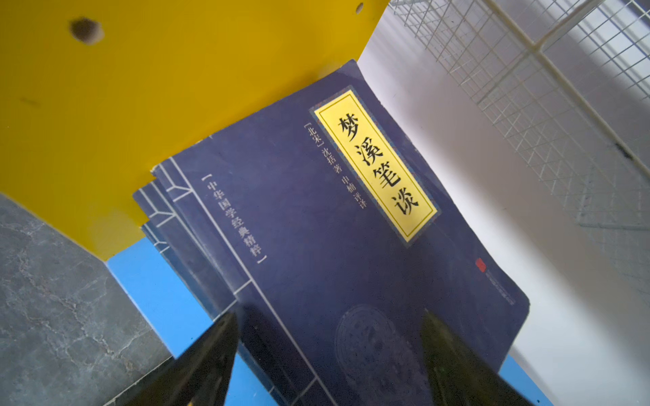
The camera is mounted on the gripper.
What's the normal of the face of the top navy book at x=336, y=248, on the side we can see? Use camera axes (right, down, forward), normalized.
x=0.26, y=-0.24, z=-0.94
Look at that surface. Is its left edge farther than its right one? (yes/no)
No
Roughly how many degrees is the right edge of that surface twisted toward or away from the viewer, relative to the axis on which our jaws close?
15° away
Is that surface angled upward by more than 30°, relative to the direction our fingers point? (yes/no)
Yes
